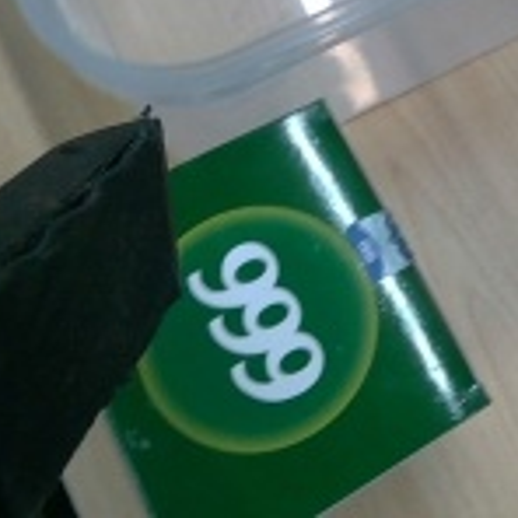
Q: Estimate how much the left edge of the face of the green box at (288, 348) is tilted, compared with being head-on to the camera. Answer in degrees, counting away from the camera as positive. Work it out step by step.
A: Normal (right, down, forward): [-0.10, -0.13, -0.99]
Result: 4
